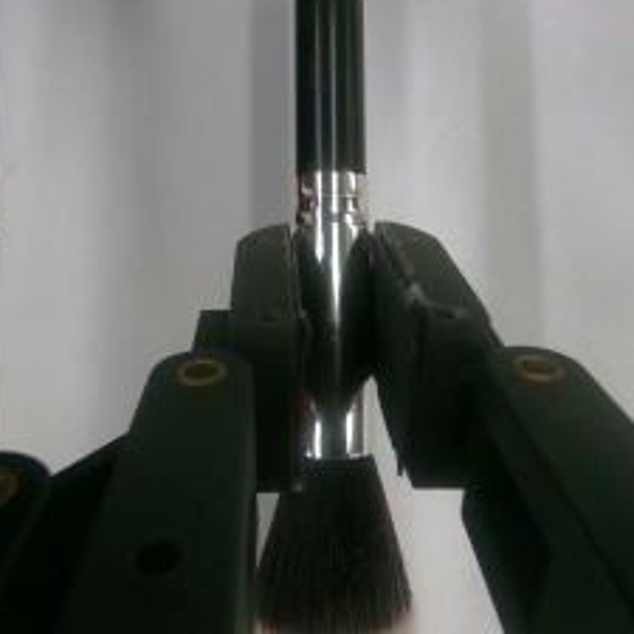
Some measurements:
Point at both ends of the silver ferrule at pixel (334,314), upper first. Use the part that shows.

(334,172) and (334,458)

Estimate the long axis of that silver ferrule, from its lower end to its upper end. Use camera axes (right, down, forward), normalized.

x=0.00, y=-1.00, z=-0.09

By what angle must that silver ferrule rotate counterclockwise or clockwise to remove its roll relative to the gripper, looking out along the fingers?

turn it 1° CW

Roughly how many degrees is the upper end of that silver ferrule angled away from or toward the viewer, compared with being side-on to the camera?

5° toward

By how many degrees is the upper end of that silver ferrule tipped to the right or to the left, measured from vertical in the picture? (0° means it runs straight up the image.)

0°

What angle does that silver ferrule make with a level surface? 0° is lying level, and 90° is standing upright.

10°

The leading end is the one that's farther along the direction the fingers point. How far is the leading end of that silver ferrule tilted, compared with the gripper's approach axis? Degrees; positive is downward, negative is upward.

-75

